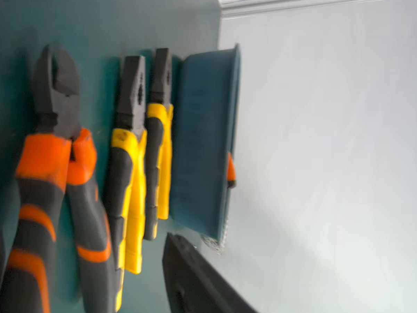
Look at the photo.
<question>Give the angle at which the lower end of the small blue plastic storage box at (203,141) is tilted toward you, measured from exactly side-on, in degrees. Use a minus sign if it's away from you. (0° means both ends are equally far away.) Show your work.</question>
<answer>Ends: lower (198,240); upper (208,46)
Axis, upper to lower (right, down, forward): x=-0.08, y=0.99, z=0.11
Result: -4</answer>
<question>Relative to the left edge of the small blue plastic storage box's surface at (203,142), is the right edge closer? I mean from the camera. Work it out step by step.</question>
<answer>Normal (right, down, forward): x=-0.29, y=0.08, z=-0.95
Result: yes</answer>
